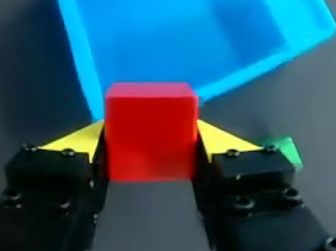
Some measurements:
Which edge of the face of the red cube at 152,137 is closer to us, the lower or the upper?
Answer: The upper edge
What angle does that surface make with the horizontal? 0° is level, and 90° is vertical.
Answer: 31°
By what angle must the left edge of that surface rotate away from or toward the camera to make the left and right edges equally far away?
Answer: Turn it 4° away from the camera
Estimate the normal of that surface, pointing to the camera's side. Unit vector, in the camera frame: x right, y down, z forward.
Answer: x=0.11, y=0.42, z=-0.90
